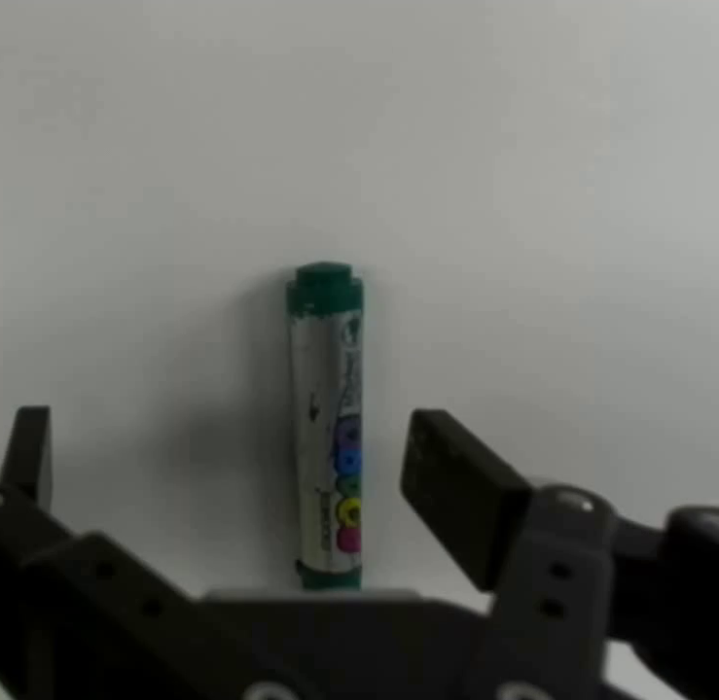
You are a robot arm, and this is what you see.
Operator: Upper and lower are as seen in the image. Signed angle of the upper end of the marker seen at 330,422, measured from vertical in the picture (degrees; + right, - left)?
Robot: -1
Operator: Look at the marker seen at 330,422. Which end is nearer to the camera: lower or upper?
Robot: upper
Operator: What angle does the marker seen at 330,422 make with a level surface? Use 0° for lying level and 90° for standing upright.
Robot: 1 degree
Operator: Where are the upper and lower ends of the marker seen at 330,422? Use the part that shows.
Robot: 327,262 and 332,590
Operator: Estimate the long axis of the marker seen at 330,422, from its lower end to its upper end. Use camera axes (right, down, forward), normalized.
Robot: [-0.01, -0.97, -0.23]
